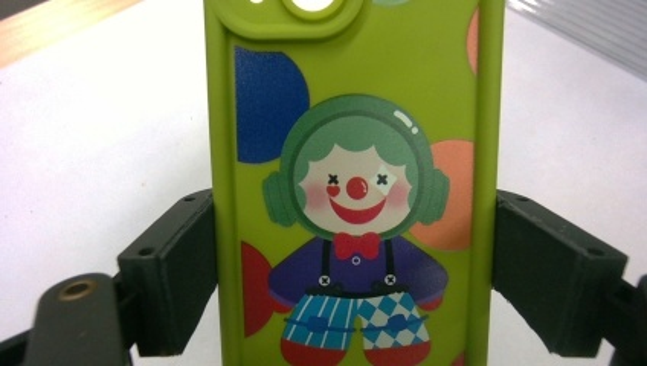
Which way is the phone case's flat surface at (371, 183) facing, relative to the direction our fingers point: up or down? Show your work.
Normal (right, down, forward): (0.01, 0.13, -0.99)
Fingers: (0.00, -0.30, 0.95)
Result: up
